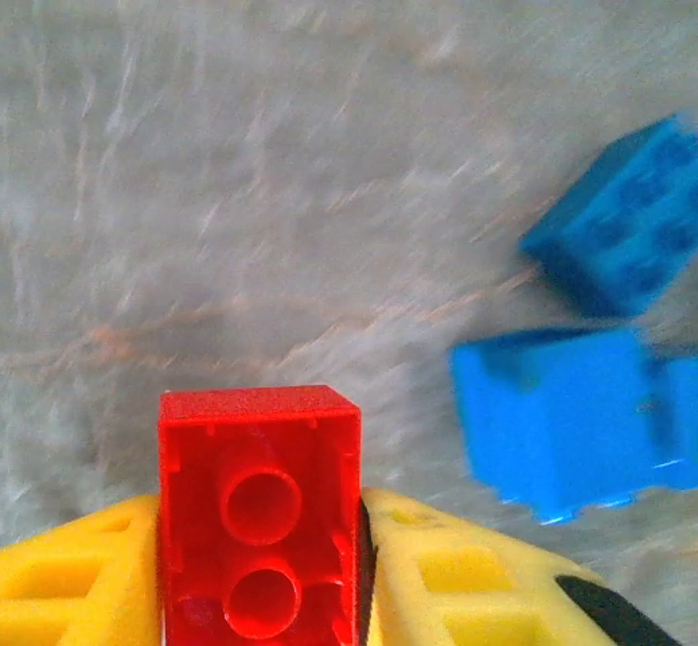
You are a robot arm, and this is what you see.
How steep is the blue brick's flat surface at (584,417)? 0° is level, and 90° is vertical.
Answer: 1°
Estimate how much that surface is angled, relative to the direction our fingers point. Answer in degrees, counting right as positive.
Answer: 12
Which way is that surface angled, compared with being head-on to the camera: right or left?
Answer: right
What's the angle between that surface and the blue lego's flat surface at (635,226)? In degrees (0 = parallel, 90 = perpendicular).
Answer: 1°
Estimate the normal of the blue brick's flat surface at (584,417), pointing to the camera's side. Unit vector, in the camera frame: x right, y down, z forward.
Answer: x=0.32, y=-0.01, z=-0.95
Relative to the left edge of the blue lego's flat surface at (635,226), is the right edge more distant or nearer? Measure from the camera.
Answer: more distant
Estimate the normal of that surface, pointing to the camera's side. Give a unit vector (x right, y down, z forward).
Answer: x=0.31, y=-0.02, z=-0.95
